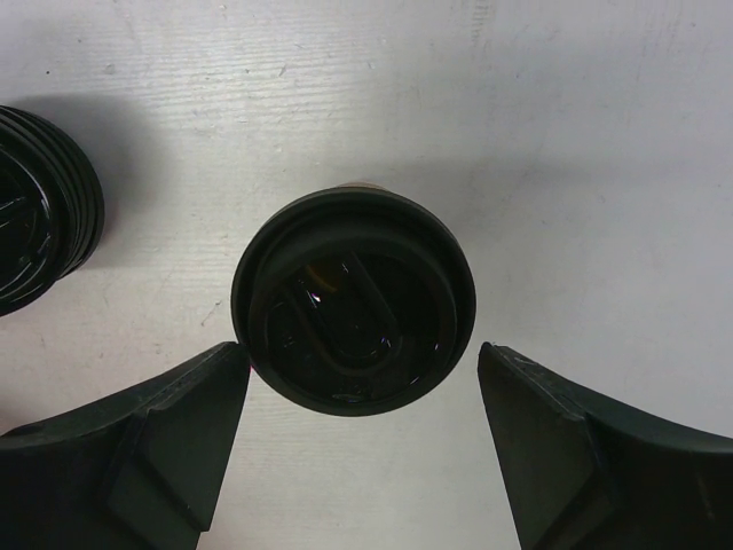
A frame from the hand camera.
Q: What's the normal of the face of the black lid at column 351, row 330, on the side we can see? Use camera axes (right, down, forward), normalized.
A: (0.03, 0.40, -0.92)
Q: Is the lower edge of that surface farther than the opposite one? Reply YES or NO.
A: YES
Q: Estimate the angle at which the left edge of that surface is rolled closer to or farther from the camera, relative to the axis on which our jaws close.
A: closer to the camera by 1 degree
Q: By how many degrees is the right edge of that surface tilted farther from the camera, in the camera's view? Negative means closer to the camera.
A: 0
